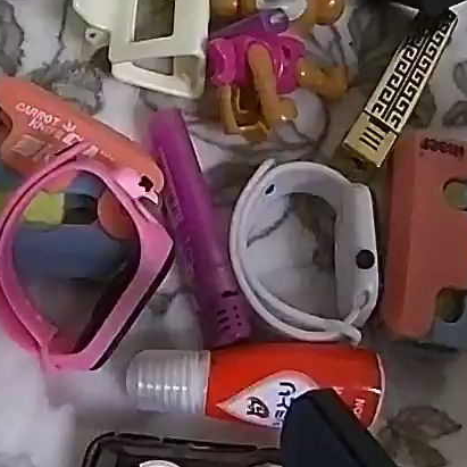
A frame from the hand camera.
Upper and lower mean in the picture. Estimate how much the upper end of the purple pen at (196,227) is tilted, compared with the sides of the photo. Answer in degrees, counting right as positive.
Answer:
-16
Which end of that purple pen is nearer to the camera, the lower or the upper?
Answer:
Lower
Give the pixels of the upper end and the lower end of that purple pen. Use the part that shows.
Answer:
(160,110) and (227,345)
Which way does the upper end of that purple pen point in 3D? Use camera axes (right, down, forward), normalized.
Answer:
x=-0.28, y=-0.91, z=0.31
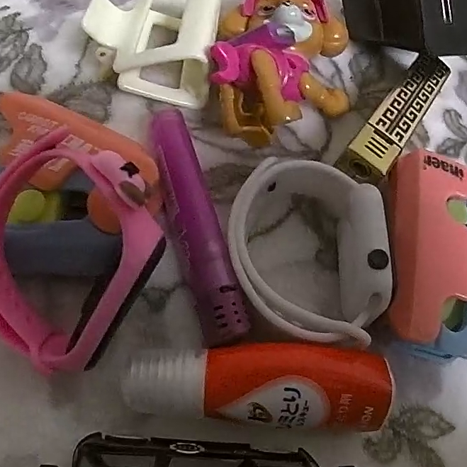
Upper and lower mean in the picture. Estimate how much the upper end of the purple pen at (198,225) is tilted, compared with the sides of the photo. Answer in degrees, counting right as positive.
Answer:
-17
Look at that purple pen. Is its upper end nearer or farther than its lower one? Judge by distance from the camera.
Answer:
Farther
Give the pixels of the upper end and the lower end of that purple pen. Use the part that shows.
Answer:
(161,109) and (232,343)
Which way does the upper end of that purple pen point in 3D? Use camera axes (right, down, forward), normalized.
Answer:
x=-0.28, y=-0.90, z=0.35
